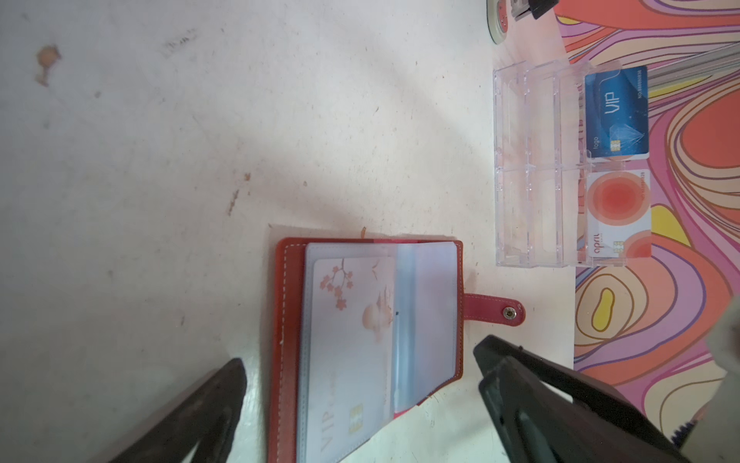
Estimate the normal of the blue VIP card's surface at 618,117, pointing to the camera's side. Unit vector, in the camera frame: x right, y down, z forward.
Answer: x=-0.27, y=0.07, z=-0.96
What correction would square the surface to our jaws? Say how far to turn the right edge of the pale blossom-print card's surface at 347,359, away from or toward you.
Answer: turn it toward me by 43 degrees
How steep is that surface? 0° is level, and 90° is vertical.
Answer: 2 degrees
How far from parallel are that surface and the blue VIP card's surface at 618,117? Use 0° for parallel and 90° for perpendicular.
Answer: 59 degrees
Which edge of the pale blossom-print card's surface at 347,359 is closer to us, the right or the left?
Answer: the left edge
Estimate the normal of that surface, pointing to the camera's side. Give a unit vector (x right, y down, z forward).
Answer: x=0.69, y=0.02, z=-0.72
